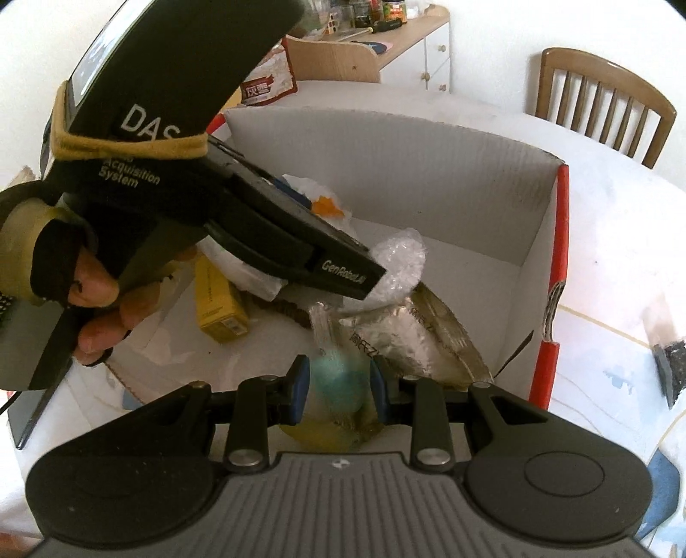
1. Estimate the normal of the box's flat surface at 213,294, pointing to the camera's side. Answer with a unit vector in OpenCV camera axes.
[-0.21, -0.51, -0.83]
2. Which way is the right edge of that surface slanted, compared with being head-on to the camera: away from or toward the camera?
toward
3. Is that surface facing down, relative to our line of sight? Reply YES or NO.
NO
